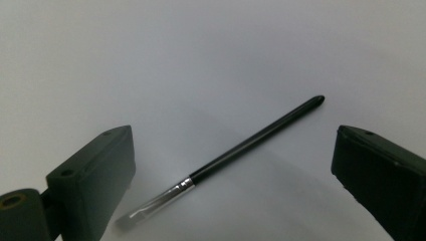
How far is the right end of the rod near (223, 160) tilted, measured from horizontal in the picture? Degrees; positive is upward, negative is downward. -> 32
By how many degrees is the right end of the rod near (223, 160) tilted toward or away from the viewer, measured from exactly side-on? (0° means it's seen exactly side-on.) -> Away from the viewer by 5°
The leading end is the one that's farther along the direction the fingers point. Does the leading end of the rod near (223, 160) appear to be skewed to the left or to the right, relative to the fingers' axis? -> To the right
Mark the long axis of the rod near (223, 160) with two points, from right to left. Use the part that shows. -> (323, 96) and (117, 227)
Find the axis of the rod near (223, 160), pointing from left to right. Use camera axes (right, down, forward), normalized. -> (0.85, -0.52, 0.12)
